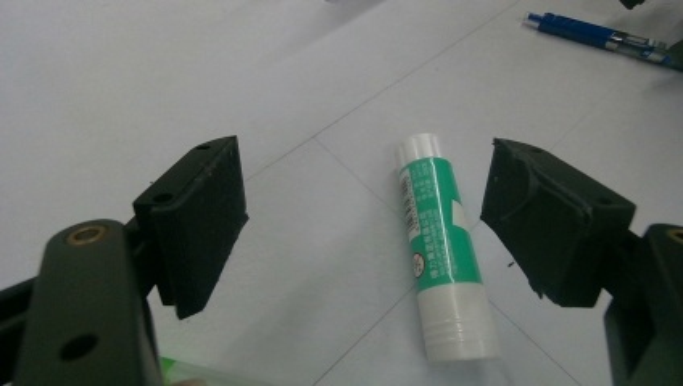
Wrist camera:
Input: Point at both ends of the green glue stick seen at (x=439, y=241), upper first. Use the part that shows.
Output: (x=415, y=135) and (x=466, y=359)
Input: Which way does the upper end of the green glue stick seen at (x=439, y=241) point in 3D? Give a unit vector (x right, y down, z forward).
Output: [-0.07, -0.87, 0.50]
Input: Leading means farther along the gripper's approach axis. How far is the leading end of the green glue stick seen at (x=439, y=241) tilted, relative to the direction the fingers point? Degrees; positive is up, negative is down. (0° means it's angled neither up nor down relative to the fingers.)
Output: 43
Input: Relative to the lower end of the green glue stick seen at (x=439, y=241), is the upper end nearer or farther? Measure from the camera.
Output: Farther.
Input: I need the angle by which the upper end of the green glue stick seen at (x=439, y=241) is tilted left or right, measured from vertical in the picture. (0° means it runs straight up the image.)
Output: Left by 13 deg.
